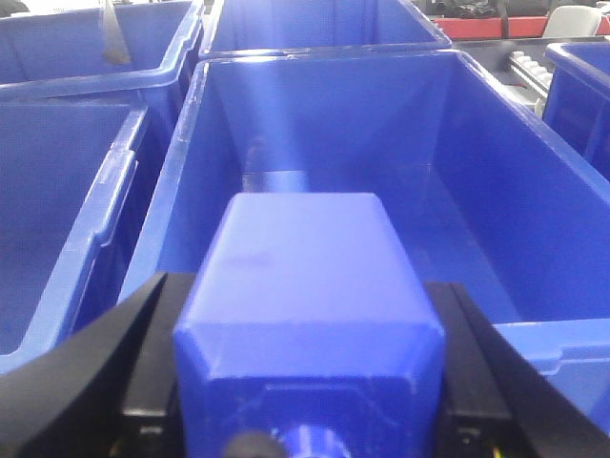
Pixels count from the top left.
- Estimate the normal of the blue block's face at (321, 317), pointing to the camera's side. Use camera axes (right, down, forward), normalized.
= x=-0.03, y=-0.90, z=-0.43
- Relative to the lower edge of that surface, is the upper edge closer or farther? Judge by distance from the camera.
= farther
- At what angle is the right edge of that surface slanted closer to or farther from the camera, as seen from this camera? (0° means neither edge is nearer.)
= closer by 1 degree
